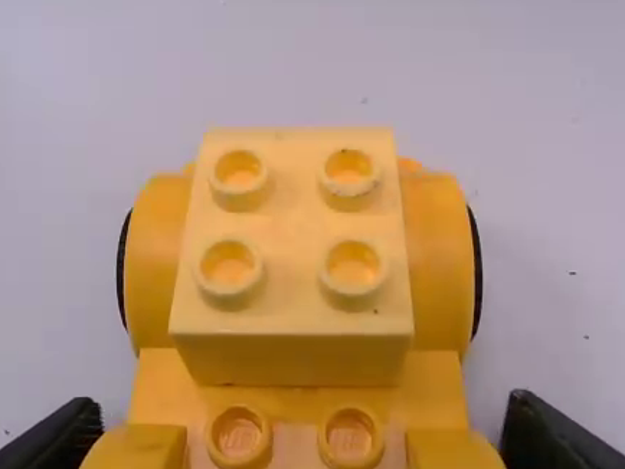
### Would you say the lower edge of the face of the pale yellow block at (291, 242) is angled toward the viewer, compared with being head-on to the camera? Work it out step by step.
Normal (right, down, forward): x=-0.02, y=-0.53, z=-0.85
Result: yes

